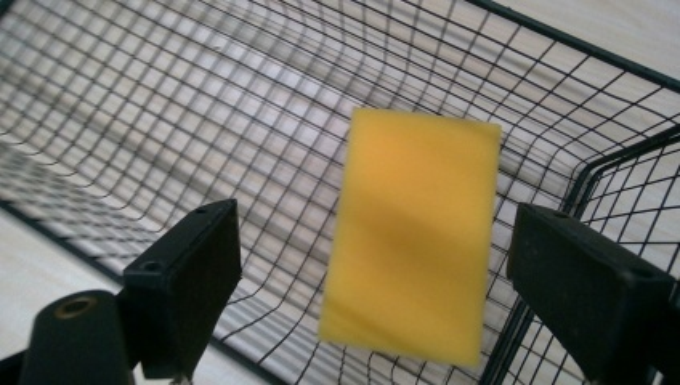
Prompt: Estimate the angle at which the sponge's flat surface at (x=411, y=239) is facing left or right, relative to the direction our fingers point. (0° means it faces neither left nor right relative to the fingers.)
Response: Left by 4°

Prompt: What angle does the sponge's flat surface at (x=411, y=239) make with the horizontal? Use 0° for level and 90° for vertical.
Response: 4°

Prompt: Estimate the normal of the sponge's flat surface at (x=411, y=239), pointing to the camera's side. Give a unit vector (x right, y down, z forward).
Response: [-0.05, -0.24, -0.97]

